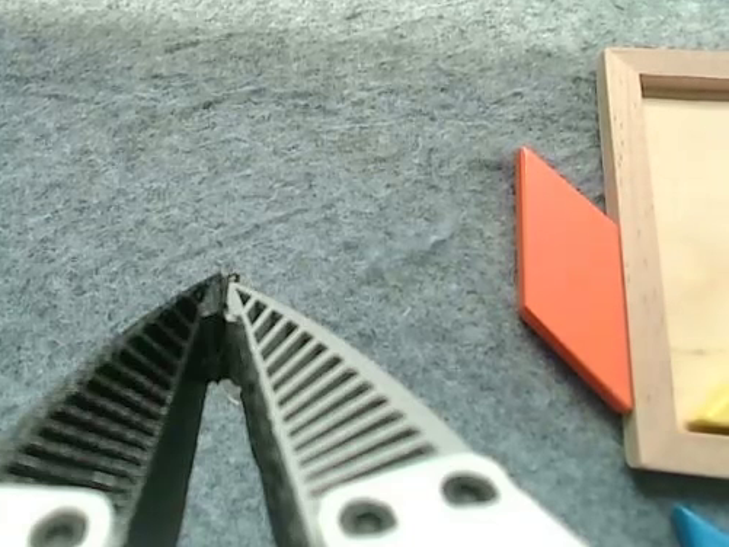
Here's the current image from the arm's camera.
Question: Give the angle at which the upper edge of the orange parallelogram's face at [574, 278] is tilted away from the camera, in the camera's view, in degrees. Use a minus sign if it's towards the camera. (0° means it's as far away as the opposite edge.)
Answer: 16

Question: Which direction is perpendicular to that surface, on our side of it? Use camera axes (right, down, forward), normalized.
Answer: [0.03, -0.26, -0.96]

